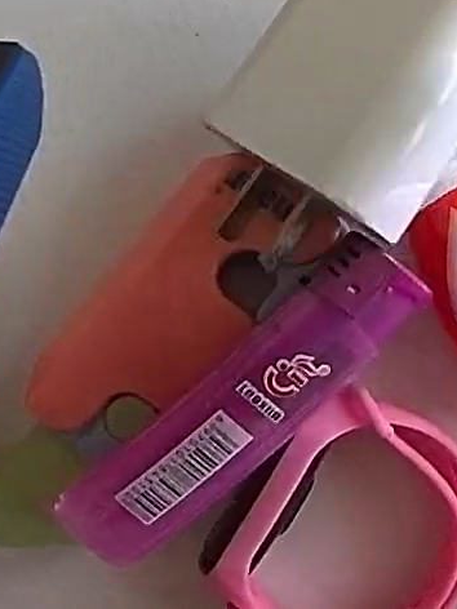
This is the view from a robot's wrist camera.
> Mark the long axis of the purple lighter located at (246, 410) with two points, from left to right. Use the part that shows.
(82, 545) and (397, 258)
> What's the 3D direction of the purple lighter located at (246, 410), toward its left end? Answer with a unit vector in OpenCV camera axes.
x=-0.70, y=0.71, z=0.04
